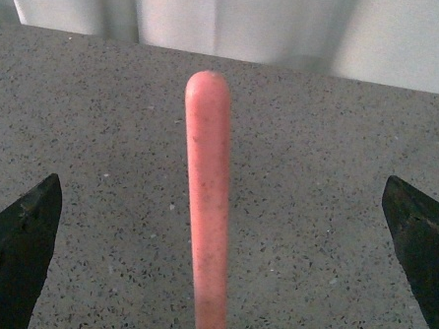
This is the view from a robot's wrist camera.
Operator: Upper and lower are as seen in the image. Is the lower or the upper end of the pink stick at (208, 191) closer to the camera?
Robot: Upper
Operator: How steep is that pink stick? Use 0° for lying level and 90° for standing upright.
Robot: 63°
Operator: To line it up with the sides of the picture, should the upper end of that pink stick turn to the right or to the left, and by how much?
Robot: Turn it right by 1°
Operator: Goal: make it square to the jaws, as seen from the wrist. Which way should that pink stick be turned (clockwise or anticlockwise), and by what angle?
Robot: Turn it clockwise by 3°
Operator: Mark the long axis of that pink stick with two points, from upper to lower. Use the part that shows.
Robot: (207, 71) and (210, 328)
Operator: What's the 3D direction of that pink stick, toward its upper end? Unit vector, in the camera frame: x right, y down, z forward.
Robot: [0.00, -0.84, -0.55]
